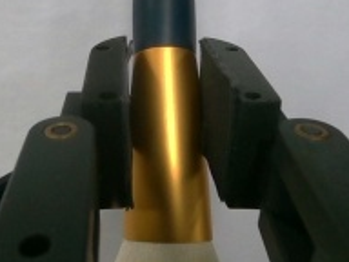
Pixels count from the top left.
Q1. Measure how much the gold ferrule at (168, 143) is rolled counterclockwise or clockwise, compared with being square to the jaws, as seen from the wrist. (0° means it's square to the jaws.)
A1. 3 degrees counterclockwise.

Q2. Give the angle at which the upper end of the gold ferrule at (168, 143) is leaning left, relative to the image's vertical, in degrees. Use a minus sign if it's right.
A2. 4

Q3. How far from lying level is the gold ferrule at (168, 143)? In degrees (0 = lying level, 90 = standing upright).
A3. 7 degrees.

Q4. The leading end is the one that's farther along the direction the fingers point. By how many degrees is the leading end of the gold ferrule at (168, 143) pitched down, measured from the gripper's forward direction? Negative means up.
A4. -60

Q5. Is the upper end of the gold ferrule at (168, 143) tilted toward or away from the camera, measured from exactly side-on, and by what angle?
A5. 7 degrees away.

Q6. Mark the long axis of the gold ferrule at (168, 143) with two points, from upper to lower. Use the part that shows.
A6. (162, 48) and (174, 242)

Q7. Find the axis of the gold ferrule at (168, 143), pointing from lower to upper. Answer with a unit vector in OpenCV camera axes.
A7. [-0.06, -0.99, 0.15]

